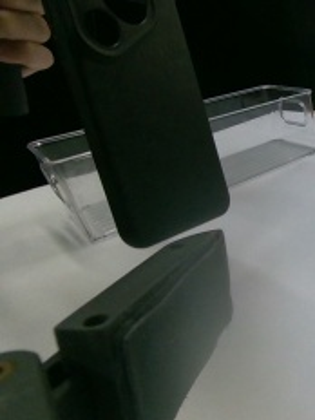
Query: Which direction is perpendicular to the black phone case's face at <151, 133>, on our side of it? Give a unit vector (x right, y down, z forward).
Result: x=0.48, y=0.05, z=-0.88
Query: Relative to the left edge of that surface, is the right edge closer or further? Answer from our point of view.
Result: Further.
